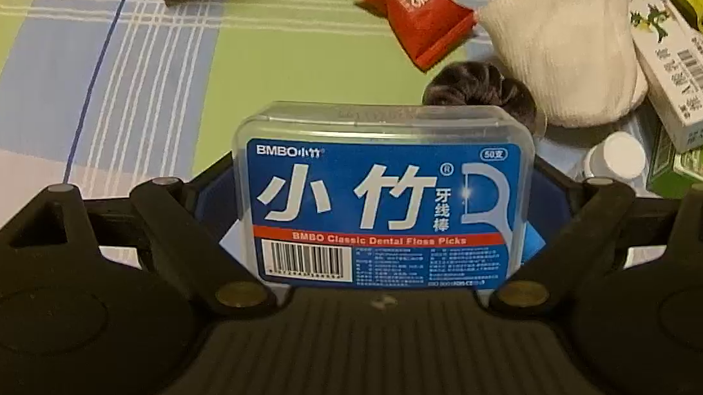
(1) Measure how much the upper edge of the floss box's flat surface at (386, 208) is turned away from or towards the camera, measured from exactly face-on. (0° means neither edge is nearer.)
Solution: towards by 18 degrees
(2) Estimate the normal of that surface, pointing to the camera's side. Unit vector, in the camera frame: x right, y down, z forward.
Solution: x=-0.11, y=0.29, z=-0.95
